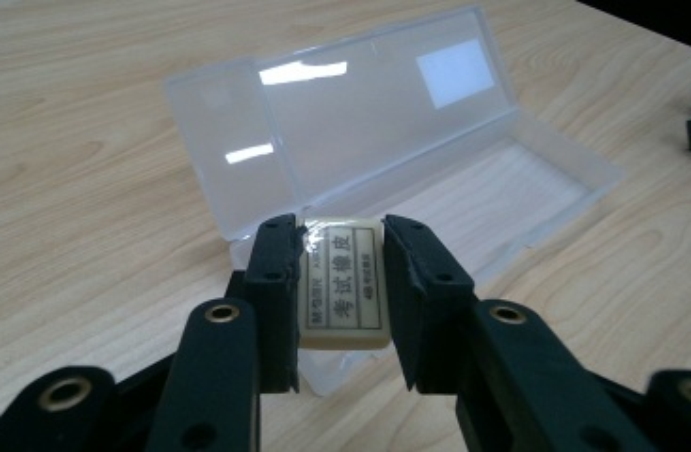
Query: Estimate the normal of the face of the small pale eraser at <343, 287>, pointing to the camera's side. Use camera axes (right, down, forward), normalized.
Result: [0.11, -0.57, -0.82]
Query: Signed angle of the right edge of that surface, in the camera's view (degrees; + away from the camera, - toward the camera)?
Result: 7
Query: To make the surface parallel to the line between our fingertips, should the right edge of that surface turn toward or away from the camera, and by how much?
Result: Turn it toward the camera by 1 degree
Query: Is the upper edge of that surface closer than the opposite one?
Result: Nope
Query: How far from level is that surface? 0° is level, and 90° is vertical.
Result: 6 degrees
